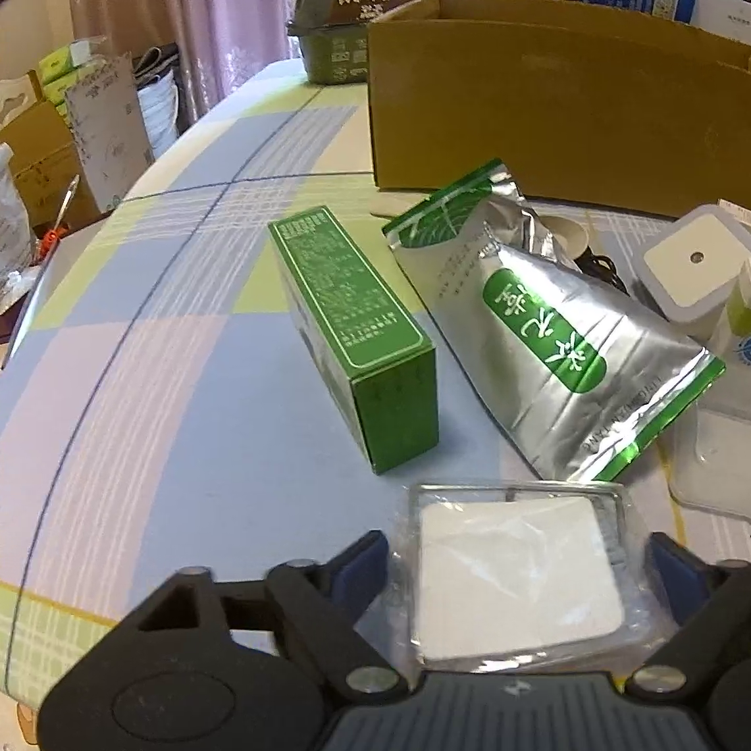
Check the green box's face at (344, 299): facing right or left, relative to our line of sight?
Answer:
left
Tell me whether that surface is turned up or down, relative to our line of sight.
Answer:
up
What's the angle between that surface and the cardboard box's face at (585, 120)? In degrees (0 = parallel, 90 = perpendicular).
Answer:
87°
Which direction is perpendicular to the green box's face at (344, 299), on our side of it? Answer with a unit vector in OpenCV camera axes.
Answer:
(-0.13, -0.67, -0.73)
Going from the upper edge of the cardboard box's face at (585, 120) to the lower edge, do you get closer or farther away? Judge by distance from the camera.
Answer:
farther away
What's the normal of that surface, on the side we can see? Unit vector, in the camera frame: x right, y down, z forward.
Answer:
(-0.20, 0.77, -0.60)
